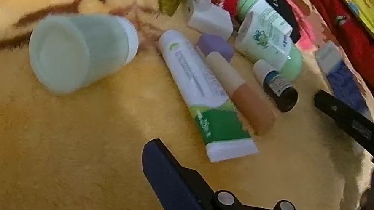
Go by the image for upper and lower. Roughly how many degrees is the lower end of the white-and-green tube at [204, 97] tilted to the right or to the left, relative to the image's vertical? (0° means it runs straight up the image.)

29 degrees to the right

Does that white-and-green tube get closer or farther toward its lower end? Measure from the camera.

closer

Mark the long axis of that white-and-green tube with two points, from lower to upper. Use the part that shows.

[238, 164] and [164, 32]

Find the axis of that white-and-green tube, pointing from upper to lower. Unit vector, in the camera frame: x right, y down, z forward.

x=0.40, y=0.73, z=-0.56

